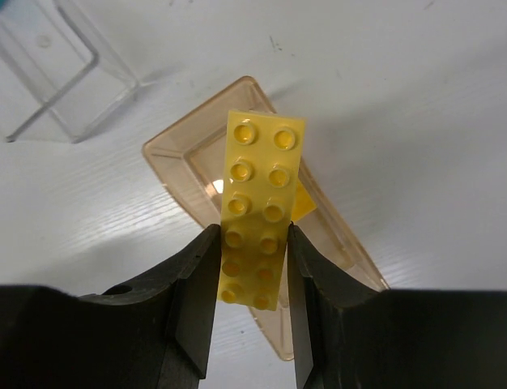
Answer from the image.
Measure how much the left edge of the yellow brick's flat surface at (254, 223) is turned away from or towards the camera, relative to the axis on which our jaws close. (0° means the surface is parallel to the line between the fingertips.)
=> away by 2 degrees
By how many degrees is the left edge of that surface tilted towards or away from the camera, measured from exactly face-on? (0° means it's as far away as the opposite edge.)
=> away by 4 degrees
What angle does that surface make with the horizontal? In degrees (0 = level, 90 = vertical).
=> 11 degrees
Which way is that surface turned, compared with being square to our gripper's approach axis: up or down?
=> up
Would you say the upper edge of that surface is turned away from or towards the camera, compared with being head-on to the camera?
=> towards
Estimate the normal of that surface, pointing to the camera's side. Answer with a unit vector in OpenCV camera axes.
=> [-0.07, 0.27, -0.96]
